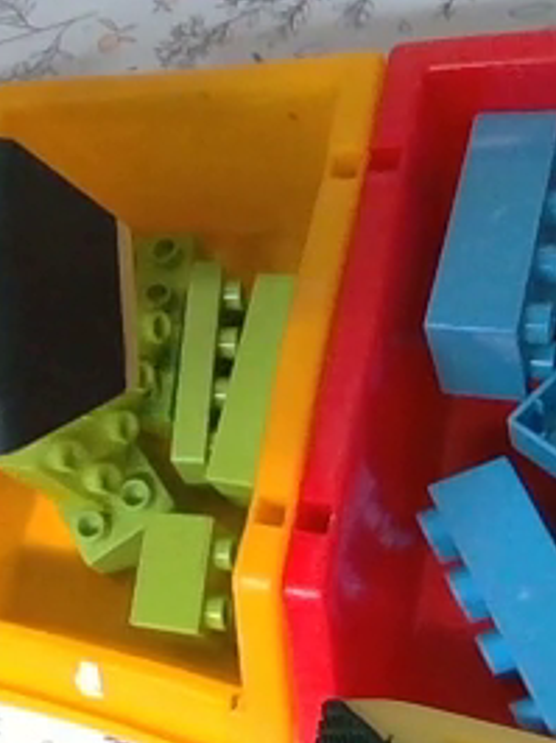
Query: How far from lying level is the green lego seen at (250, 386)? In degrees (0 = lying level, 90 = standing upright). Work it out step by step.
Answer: Ends: lower (223, 499); upper (276, 273)
Axis, upper to lower (right, down, forward): (-0.20, 0.92, -0.34)
Up: (-0.27, -0.39, -0.88)
Result: 1°.
